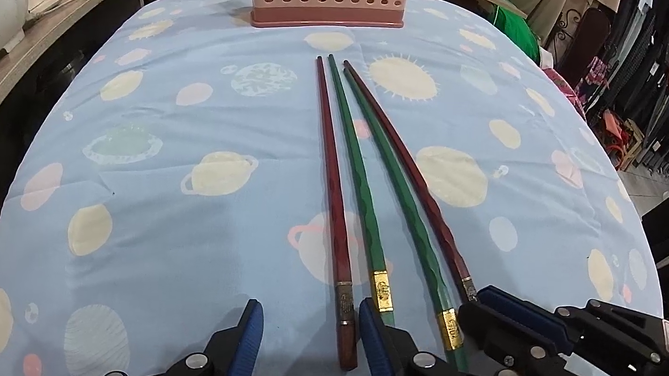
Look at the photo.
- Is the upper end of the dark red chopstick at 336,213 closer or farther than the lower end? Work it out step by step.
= Ends: upper 318,56; lower 348,370
Axis, lower to upper (right, down, forward): x=-0.08, y=-0.81, z=0.58
Result: farther
